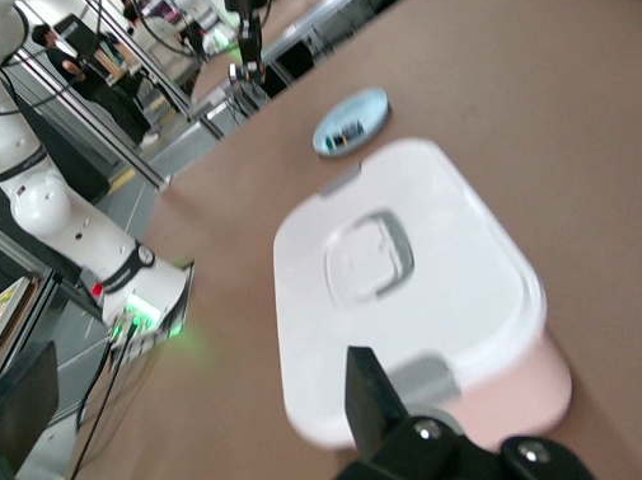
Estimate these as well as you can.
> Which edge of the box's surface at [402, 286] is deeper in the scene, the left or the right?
The left edge
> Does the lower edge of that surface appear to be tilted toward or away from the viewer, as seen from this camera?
Toward the viewer
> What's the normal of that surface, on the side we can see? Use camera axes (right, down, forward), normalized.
(-0.58, -0.59, -0.56)
